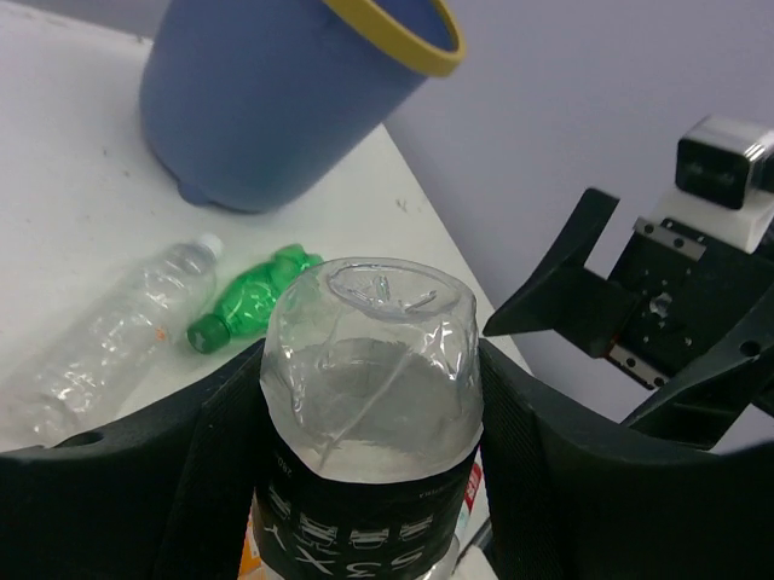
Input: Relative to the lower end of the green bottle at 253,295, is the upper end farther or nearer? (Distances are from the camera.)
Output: Farther
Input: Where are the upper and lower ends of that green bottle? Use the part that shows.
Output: 306,242 and 198,351
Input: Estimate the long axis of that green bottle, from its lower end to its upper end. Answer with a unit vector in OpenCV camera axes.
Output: [0.37, -0.57, 0.74]
